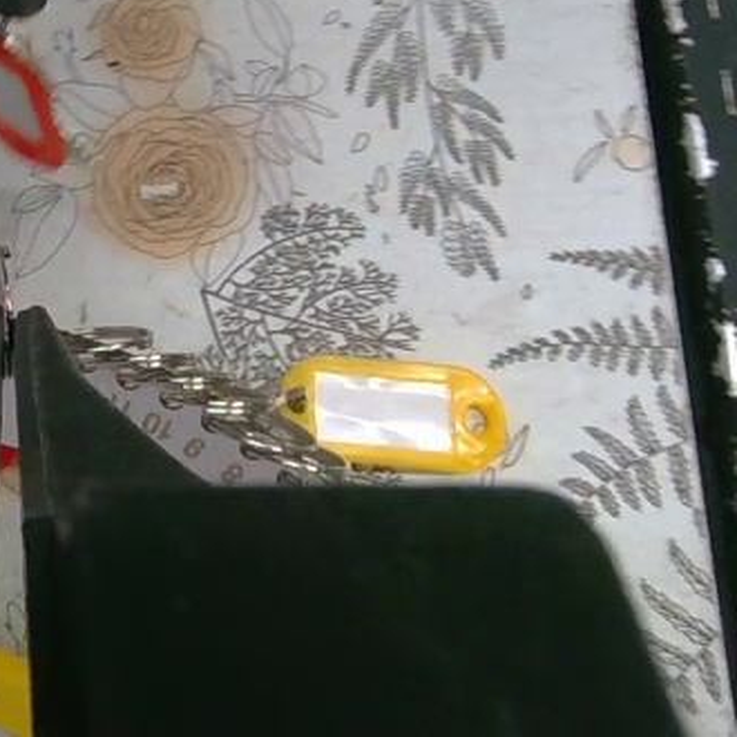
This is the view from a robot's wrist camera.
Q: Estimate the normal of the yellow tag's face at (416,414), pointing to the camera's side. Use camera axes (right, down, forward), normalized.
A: [0.25, -0.09, -0.96]
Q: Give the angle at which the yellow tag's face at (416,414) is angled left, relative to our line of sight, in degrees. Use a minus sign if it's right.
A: -17
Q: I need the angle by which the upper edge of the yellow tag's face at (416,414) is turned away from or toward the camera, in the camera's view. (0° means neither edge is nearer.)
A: away by 3°
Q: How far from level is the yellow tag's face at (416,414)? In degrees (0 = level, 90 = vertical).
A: 7°
